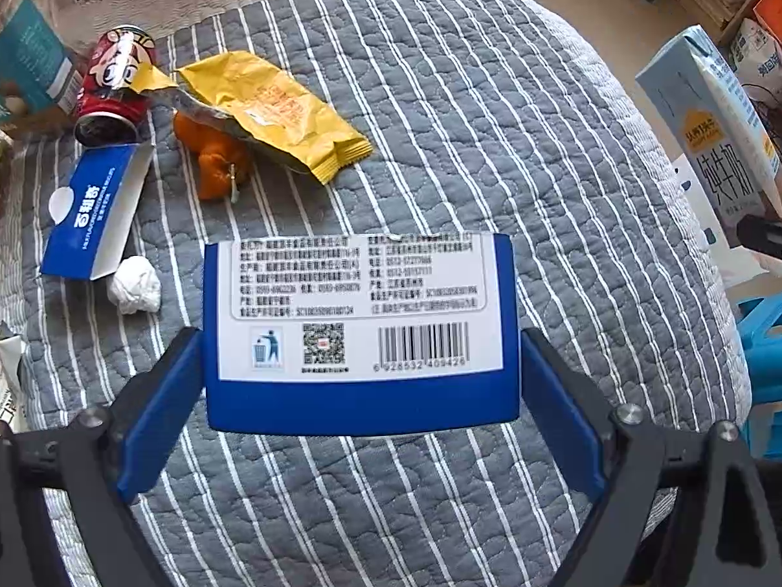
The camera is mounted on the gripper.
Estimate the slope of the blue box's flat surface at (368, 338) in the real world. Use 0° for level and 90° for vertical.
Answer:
9 degrees.
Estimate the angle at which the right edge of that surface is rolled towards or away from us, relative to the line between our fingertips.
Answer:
1 degree towards us.
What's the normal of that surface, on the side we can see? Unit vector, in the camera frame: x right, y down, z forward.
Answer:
(0.07, -0.07, -0.99)
